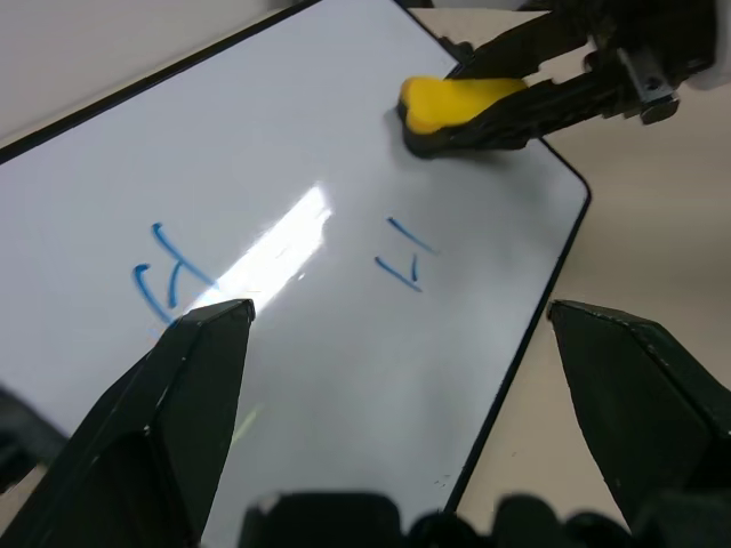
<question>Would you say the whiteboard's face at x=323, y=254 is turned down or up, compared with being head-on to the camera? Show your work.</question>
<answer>Normal (right, down, forward): (0.43, -0.39, -0.81)
Result: up</answer>
